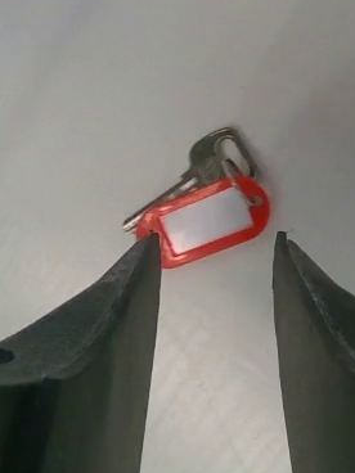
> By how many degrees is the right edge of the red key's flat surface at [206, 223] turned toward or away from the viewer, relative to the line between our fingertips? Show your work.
Normal (right, down, forward): x=-0.38, y=0.03, z=-0.93
Line between the fingertips: x=1.00, y=0.00, z=-0.07
Result: 18 degrees toward.
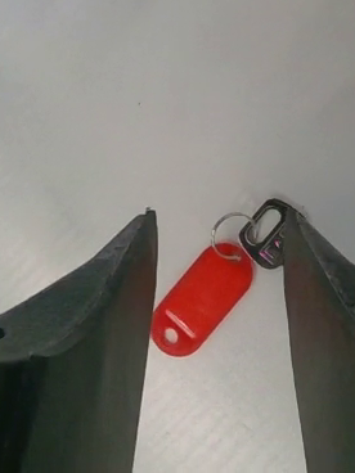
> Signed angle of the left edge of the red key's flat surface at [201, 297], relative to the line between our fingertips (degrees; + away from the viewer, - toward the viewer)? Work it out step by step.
Normal (right, down, forward): x=-0.25, y=0.04, z=-0.97
Line between the fingertips: x=1.00, y=0.01, z=-0.08
Result: 10
